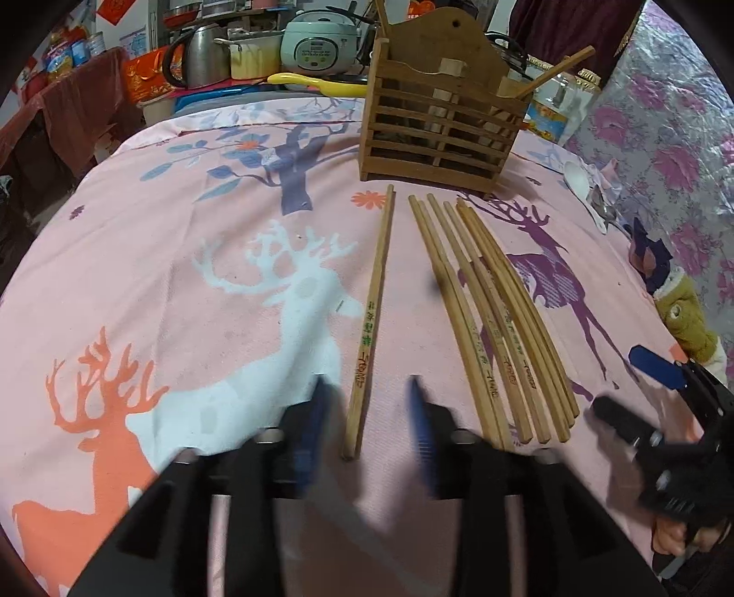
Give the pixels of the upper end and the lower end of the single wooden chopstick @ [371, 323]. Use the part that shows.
[391, 184] and [349, 461]
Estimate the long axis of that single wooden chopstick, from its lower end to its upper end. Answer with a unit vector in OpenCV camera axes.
(0.13, -0.77, 0.62)
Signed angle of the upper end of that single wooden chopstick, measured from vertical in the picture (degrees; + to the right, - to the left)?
9
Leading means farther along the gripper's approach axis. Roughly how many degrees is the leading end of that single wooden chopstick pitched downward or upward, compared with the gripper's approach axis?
Up by 39 degrees.
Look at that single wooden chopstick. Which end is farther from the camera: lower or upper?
Upper.
